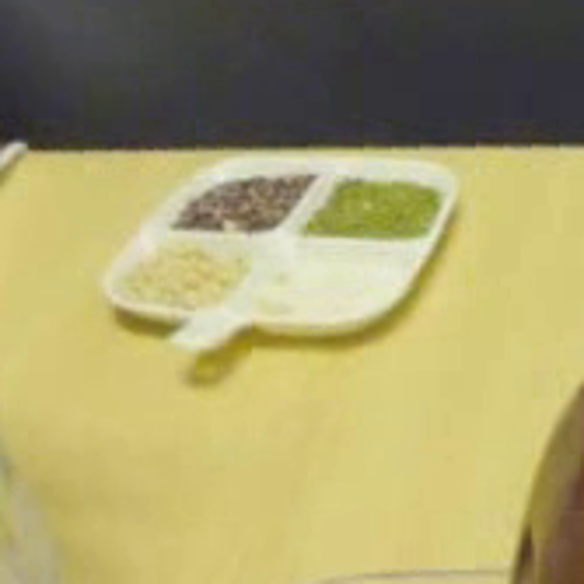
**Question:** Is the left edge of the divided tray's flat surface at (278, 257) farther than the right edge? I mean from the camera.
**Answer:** yes

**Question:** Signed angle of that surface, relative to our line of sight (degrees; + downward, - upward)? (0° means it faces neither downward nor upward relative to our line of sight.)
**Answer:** -59

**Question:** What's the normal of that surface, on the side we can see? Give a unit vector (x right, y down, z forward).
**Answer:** (-0.17, -0.82, -0.54)

